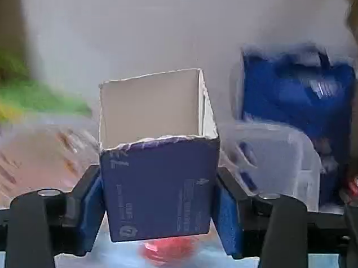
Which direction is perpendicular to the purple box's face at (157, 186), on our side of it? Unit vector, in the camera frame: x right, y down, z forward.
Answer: x=0.02, y=0.46, z=-0.89
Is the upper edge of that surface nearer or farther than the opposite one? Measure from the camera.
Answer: nearer
